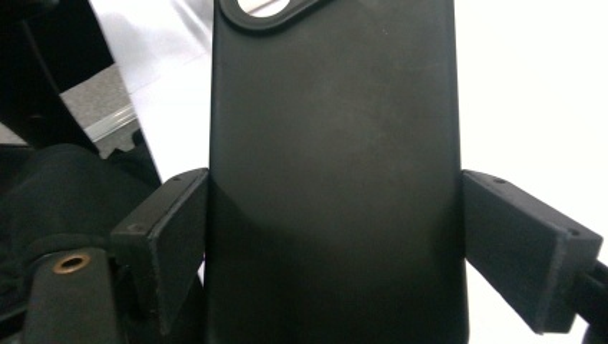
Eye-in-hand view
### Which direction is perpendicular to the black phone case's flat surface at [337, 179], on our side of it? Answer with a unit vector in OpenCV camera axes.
x=-0.05, y=-0.05, z=-1.00

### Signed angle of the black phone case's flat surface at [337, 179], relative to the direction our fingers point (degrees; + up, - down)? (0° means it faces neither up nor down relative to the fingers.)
21

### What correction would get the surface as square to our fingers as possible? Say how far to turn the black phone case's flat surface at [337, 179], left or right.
turn it 3° right

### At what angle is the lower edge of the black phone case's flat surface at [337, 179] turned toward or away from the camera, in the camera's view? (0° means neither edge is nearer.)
1° toward

